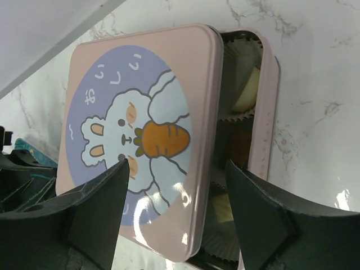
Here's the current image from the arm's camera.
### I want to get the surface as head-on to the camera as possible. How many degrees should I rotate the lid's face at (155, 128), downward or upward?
Turn it down by 4°

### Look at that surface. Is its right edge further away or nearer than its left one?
Nearer

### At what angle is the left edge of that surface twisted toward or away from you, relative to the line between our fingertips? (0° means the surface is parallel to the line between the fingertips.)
Away by 32°

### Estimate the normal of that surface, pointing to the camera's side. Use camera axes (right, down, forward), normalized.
(-0.52, -0.03, -0.85)

